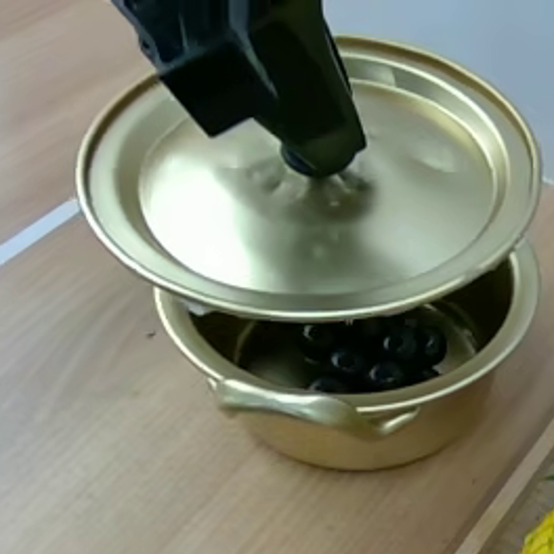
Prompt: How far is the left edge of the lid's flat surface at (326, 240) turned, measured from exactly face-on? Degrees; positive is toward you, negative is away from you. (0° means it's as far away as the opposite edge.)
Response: -5

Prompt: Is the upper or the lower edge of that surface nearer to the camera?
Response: Lower

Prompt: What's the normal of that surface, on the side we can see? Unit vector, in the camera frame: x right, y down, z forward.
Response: x=-0.12, y=-0.64, z=-0.76

